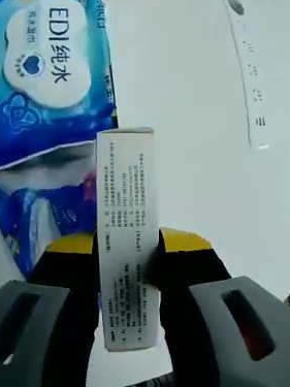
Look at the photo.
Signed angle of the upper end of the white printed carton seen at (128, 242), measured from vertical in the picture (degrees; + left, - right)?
1

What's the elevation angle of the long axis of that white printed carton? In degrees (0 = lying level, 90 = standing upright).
14 deg.

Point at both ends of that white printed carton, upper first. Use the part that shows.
(125, 129) and (131, 351)

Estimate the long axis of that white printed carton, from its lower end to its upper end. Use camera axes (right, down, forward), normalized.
[-0.04, -1.00, 0.06]

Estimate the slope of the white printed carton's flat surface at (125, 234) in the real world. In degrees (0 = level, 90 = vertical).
20 deg.

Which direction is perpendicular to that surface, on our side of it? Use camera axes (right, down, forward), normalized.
[0.19, -0.08, -0.98]

